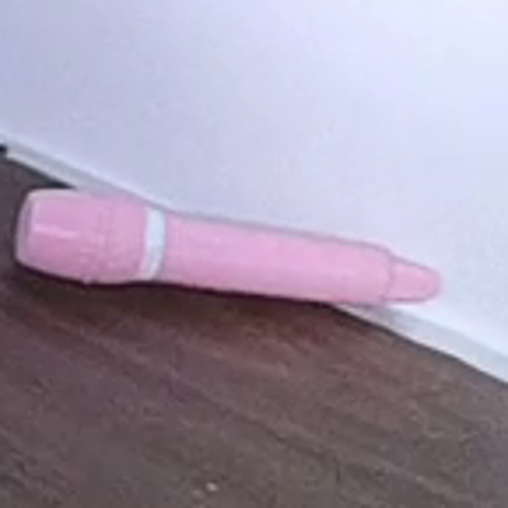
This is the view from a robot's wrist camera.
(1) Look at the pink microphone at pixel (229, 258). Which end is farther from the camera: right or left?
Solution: right
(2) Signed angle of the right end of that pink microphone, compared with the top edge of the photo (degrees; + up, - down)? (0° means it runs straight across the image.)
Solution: -7
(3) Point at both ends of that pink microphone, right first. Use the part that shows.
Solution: (440, 282) and (18, 231)
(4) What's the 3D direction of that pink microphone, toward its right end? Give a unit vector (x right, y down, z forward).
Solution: [0.90, 0.12, 0.41]
